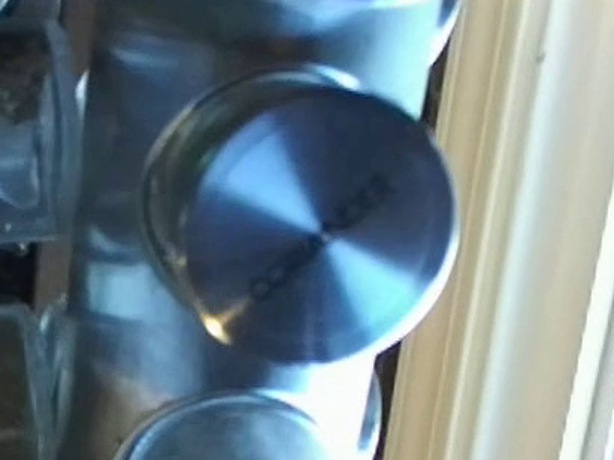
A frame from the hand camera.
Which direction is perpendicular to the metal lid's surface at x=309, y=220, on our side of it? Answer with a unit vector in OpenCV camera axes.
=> [0.16, 0.02, -0.99]
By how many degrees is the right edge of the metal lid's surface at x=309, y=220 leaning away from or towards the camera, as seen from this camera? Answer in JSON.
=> {"direction": "away", "degrees": 9}
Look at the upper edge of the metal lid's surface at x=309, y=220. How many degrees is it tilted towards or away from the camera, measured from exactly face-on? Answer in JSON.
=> {"direction": "towards", "degrees": 1}
